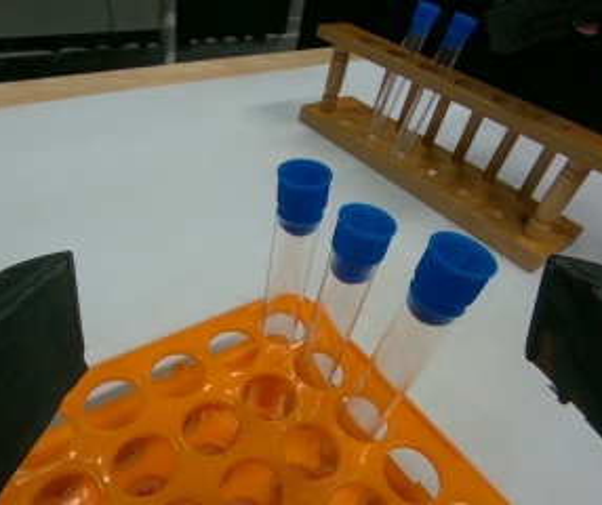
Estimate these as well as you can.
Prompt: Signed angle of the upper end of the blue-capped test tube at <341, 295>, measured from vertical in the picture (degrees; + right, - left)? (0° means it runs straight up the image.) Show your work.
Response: Ends: upper <372, 206>; lower <310, 385>
Result: 19

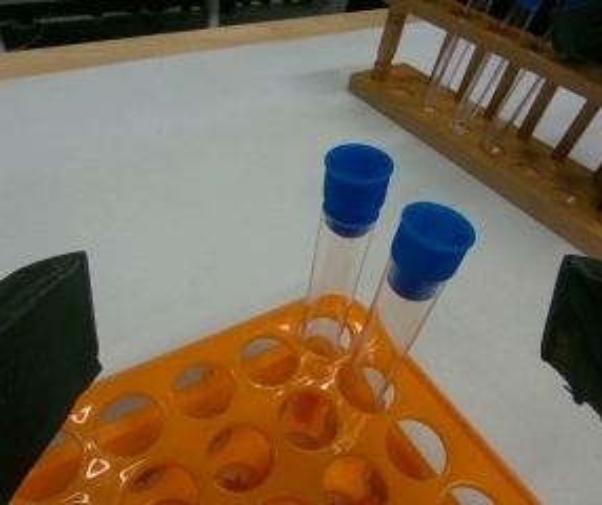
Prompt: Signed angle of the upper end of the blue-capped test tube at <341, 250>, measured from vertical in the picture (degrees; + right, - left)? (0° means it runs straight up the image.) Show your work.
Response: Ends: upper <364, 145>; lower <317, 353>
Result: 13

